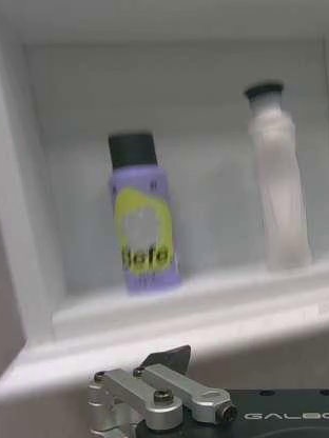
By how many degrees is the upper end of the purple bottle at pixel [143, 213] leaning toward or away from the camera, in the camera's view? away by 1°
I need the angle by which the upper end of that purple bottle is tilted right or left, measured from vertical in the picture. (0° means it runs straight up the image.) left by 8°
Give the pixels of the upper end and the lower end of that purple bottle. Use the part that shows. [131, 132] and [154, 290]
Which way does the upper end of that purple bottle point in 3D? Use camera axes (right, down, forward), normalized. (-0.13, -0.99, 0.00)
